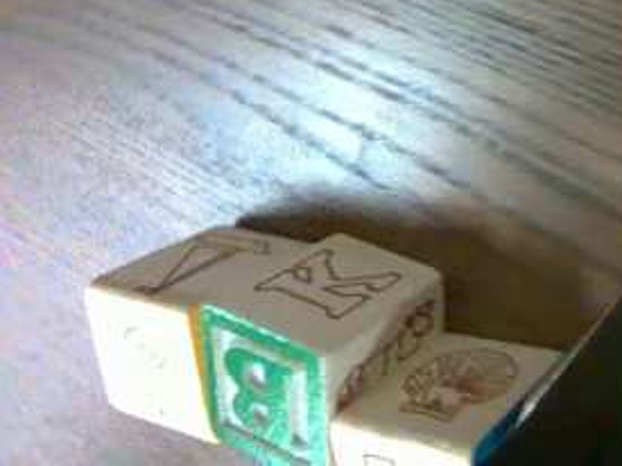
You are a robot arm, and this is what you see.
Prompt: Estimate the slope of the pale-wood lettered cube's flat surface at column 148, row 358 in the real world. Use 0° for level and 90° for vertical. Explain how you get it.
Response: Normal (right, down, forward): (-0.74, 0.38, -0.56)
Up: (-0.74, 0.37, -0.57)
Result: 1°.

